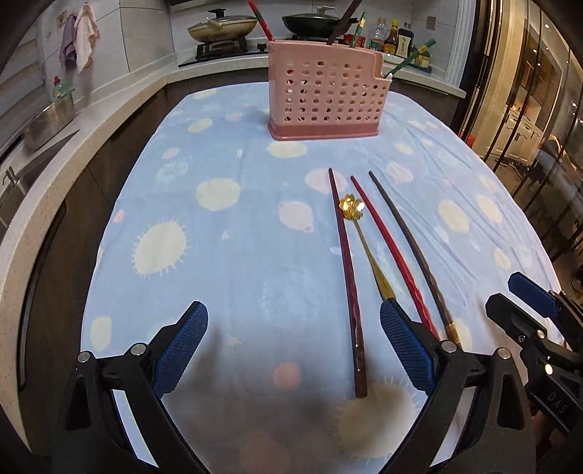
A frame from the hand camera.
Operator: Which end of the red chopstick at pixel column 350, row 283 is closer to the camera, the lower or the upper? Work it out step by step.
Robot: Ends: upper column 329, row 168; lower column 361, row 397
Axis, lower to upper (right, down, forward): (-0.01, -0.81, 0.59)
Result: The lower end.
